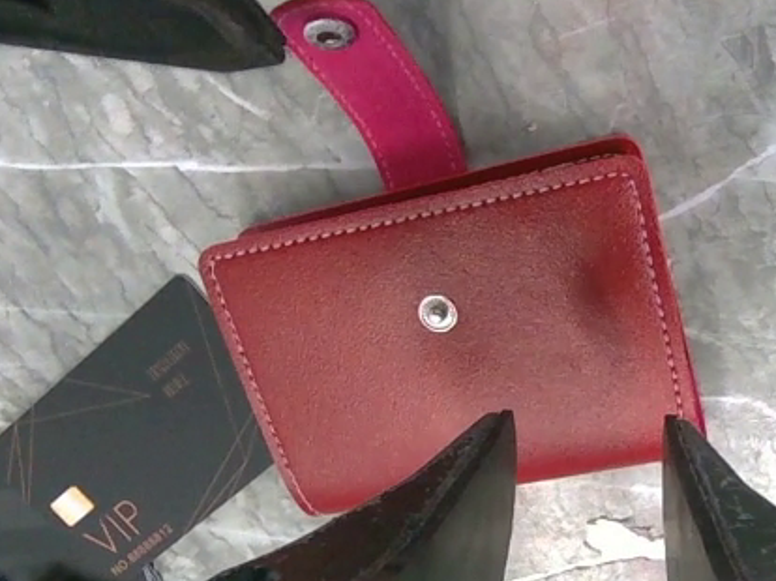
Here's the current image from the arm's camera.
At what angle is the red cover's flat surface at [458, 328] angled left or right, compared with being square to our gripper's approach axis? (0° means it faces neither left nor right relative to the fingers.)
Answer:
Left by 5°.
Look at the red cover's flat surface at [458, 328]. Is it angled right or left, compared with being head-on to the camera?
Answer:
Left.
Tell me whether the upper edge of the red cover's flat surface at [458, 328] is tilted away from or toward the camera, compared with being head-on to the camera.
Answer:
Toward.
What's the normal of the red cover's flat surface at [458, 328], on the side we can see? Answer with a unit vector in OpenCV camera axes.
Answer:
[-0.34, 0.28, -0.90]
